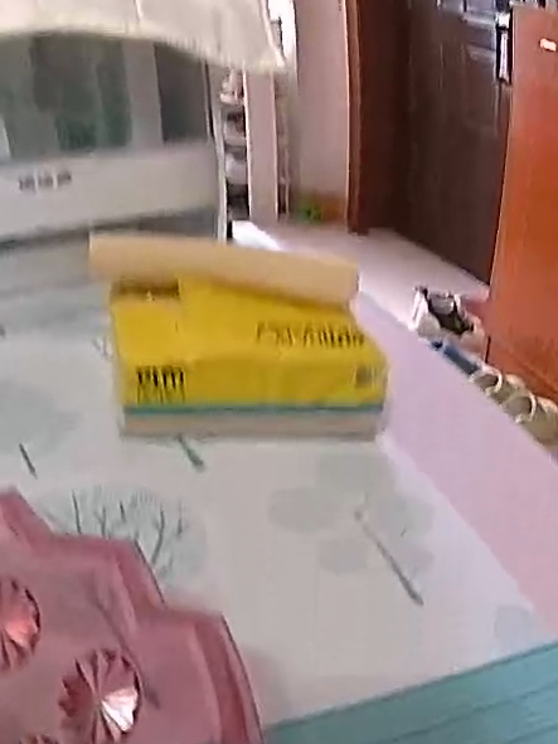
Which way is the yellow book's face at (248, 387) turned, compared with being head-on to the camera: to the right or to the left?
To the right.
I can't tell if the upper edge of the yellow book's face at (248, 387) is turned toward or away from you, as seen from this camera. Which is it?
Toward me.
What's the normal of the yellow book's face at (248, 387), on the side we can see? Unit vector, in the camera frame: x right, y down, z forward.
[0.22, 0.45, -0.86]
